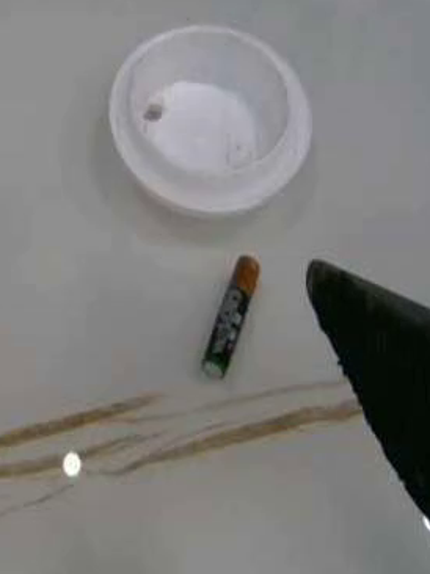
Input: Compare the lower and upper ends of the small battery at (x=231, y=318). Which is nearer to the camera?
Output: the lower end
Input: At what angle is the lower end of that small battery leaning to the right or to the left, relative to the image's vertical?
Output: to the left by 19°
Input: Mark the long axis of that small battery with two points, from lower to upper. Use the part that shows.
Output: (x=210, y=378) and (x=252, y=257)
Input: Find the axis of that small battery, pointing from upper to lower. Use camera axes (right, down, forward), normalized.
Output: [-0.37, 0.79, -0.49]
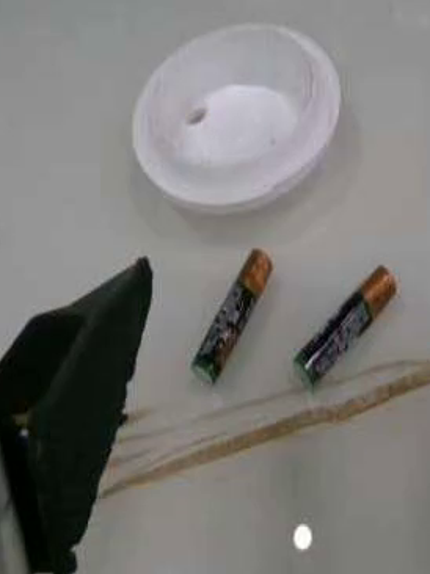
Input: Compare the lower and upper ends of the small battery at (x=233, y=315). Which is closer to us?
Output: the lower end
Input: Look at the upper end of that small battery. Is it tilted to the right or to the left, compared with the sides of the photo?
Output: to the right
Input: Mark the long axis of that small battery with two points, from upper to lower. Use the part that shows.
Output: (x=265, y=253) and (x=201, y=377)
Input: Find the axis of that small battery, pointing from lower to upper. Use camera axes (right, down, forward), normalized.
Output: [0.53, -0.74, 0.41]
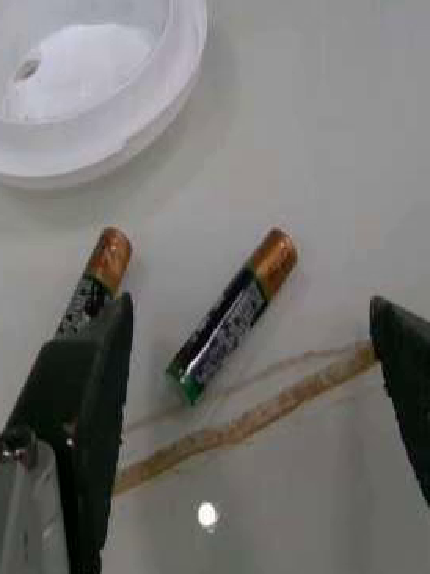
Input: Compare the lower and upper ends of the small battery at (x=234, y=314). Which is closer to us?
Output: the lower end
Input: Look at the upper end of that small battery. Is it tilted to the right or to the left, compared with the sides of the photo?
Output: to the right
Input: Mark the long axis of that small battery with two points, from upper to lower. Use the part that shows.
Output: (x=290, y=238) and (x=178, y=389)
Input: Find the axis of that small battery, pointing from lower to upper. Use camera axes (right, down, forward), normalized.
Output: [0.67, -0.66, 0.34]
